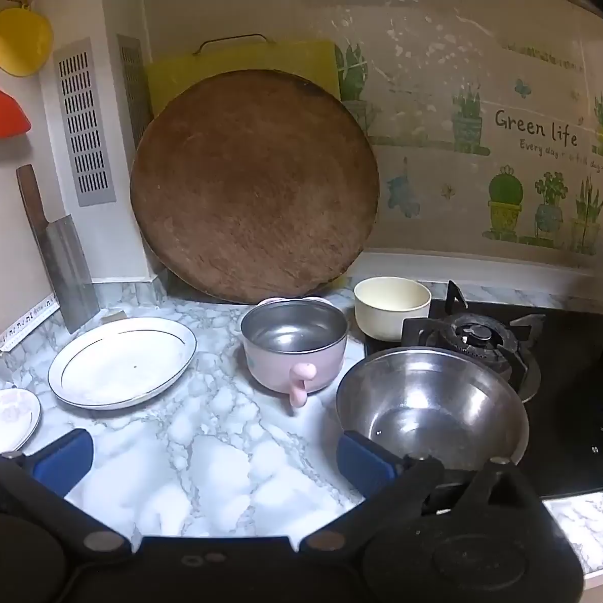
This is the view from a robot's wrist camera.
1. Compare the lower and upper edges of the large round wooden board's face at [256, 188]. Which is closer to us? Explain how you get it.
Normal (right, down, forward): (0.03, 0.49, -0.87)
Result: the upper edge
